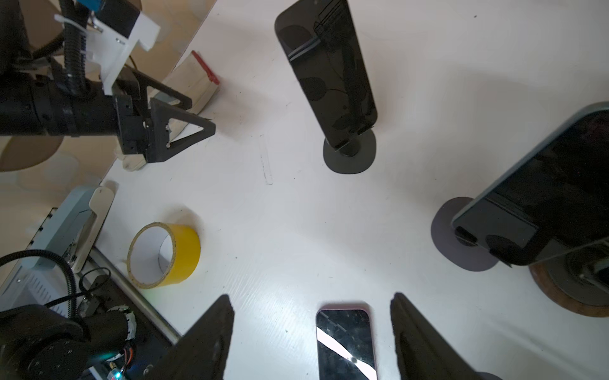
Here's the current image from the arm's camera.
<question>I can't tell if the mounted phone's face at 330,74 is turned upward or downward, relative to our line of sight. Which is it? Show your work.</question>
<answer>Normal (right, down, forward): x=0.23, y=0.60, z=-0.76
Result: Downward</answer>
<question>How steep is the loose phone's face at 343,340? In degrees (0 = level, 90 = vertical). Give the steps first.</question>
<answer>Normal (right, down, forward): x=-0.27, y=-0.20, z=-0.94
Up: x=-0.24, y=-0.23, z=-0.94
Result: 2°</answer>
